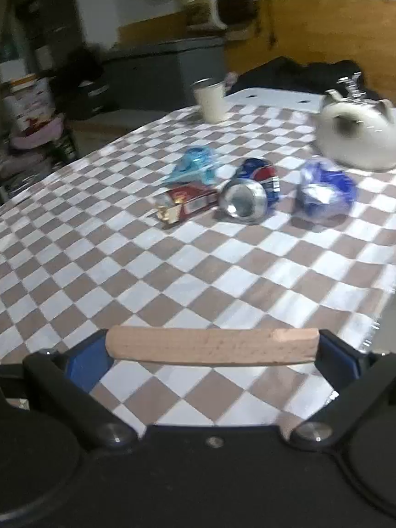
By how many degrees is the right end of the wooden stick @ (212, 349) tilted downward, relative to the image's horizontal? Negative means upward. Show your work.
Ends: right (318, 347); left (106, 345)
Result: 1

